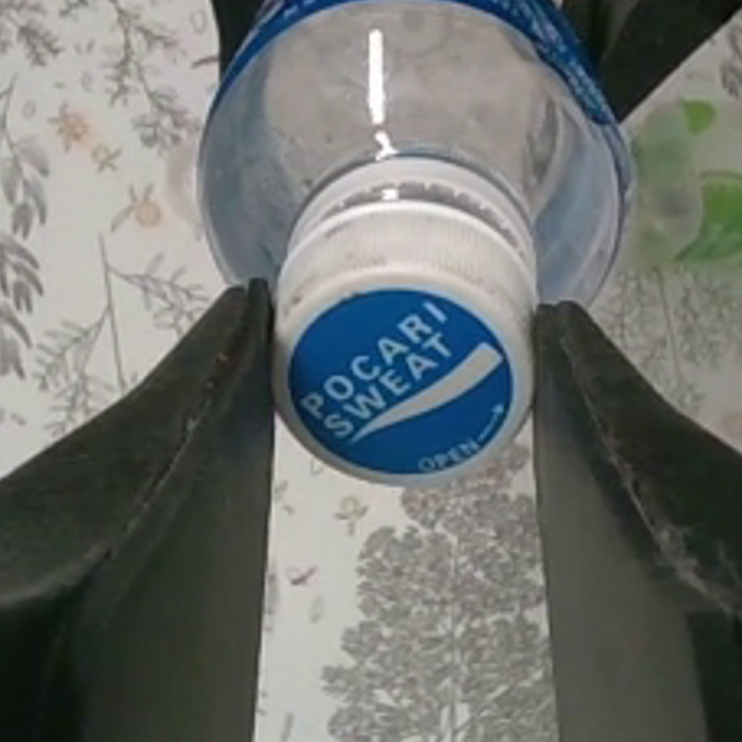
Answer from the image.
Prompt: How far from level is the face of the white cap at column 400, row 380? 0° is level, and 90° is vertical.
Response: 51 degrees

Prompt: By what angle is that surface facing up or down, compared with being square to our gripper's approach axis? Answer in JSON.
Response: {"direction": "up", "degrees": 27}

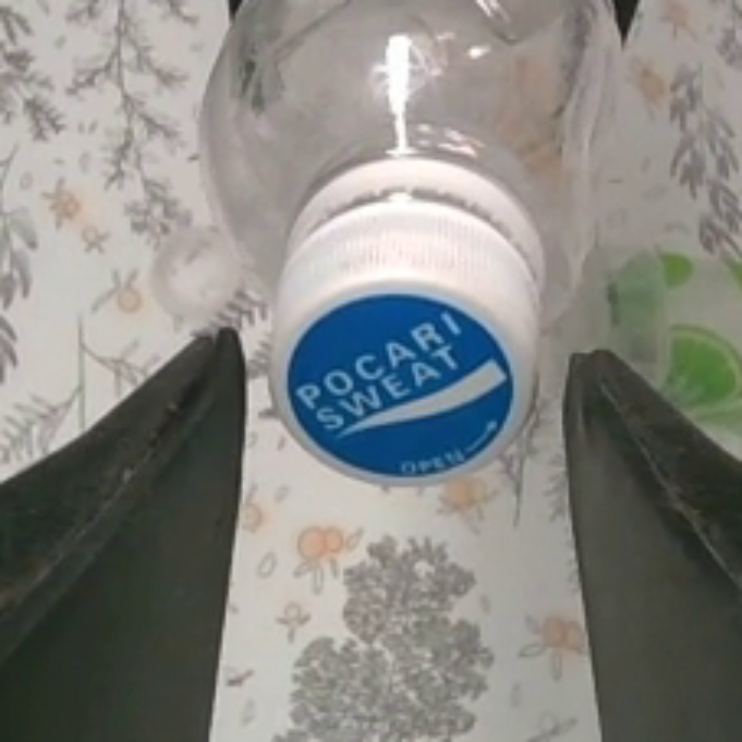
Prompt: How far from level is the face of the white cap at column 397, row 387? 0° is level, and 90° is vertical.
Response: 61 degrees

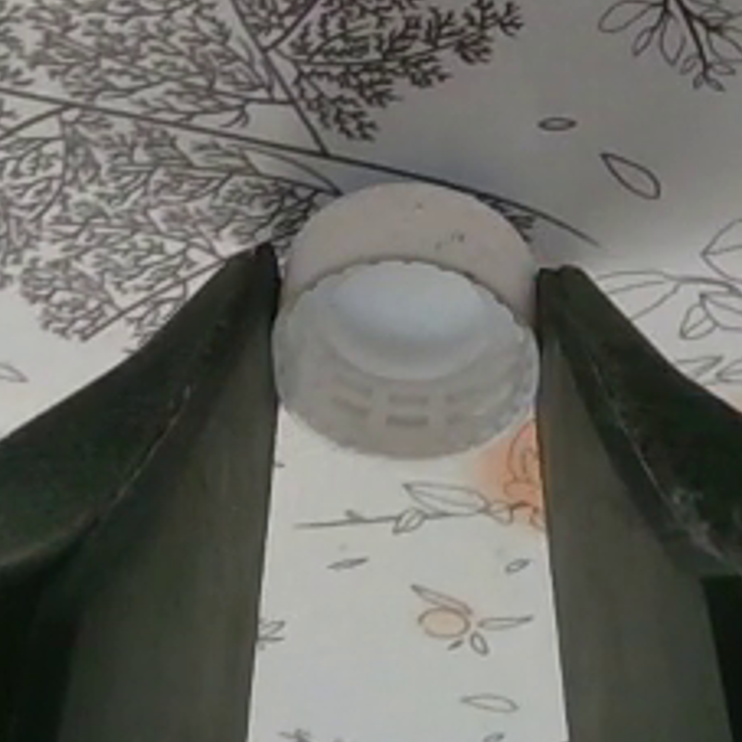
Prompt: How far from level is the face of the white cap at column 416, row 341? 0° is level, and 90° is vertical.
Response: 26 degrees

